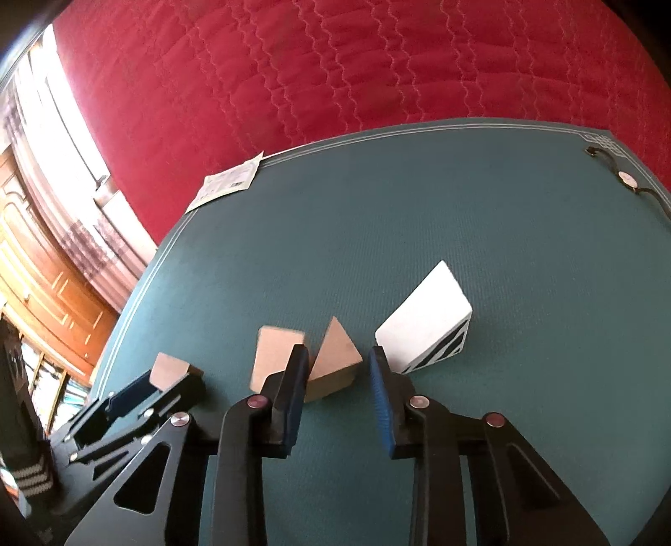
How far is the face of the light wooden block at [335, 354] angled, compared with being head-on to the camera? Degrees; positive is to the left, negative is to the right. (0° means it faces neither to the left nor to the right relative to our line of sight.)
-4
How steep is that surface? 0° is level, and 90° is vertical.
23°
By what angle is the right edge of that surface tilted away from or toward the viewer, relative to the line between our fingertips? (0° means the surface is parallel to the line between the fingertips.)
4° away from the viewer
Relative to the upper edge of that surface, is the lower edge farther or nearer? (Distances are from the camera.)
nearer
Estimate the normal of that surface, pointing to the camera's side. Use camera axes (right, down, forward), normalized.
(0.06, -0.56, -0.82)
